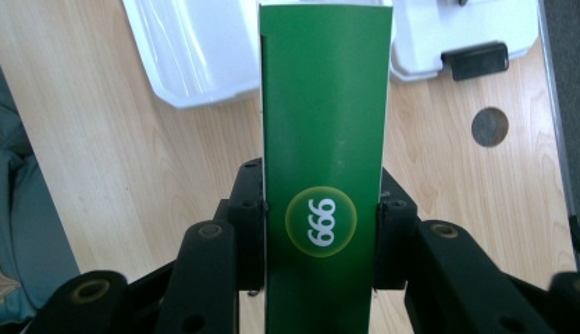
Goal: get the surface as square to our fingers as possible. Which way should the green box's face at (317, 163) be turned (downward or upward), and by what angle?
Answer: Turn it down by 6 deg.
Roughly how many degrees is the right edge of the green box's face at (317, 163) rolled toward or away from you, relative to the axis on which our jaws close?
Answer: Toward by 1 deg.
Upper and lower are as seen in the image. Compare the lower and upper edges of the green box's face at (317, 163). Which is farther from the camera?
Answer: Lower.
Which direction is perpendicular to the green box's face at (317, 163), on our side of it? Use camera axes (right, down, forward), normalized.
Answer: (0.01, 0.21, -0.98)
